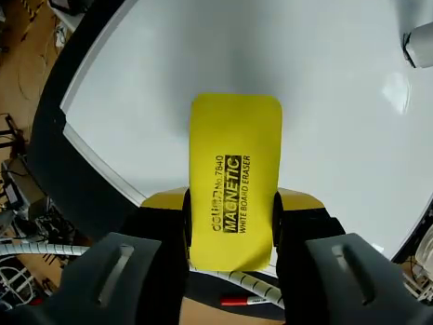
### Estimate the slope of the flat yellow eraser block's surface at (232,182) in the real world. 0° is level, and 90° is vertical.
7 degrees.

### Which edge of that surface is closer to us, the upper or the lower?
Upper.

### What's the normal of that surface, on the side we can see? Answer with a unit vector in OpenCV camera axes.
x=-0.08, y=0.17, z=-0.98

